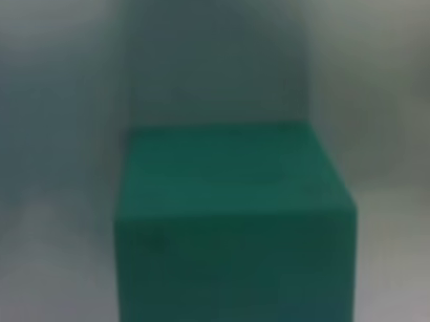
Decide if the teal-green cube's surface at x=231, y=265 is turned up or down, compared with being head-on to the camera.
down

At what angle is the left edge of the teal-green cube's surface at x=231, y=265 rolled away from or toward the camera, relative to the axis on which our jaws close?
3° toward

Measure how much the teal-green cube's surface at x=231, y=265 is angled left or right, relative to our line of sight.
5° right

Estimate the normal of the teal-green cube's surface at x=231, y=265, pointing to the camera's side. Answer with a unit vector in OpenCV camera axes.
x=0.06, y=0.33, z=-0.94

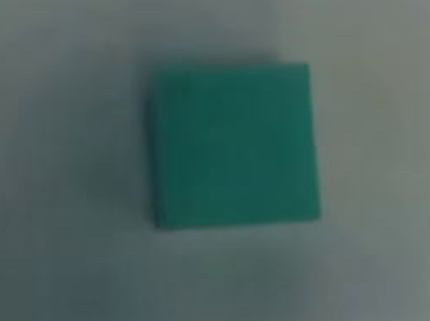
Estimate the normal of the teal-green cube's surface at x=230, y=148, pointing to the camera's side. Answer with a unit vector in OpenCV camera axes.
x=0.09, y=-0.10, z=-0.99

